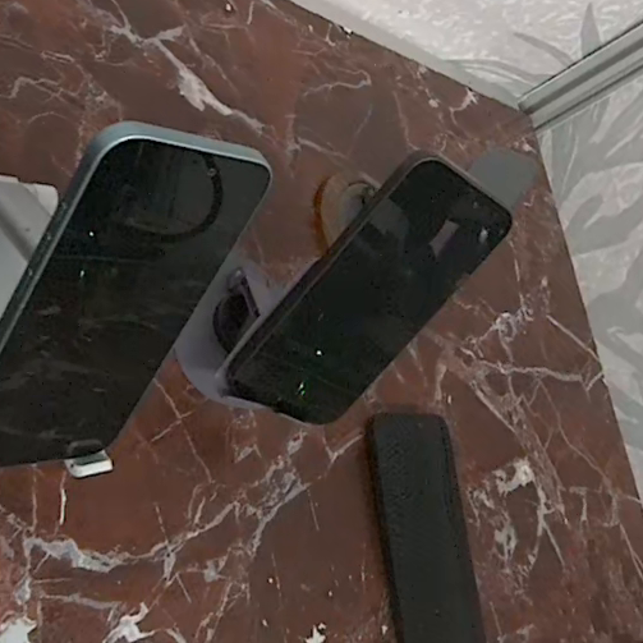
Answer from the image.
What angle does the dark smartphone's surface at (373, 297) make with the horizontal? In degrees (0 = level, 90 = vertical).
65°
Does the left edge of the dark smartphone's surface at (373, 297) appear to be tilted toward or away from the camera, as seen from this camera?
toward the camera
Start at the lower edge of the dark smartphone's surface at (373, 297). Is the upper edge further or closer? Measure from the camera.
closer
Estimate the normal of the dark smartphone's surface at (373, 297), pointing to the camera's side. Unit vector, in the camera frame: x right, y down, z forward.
(0.28, 0.67, -0.69)
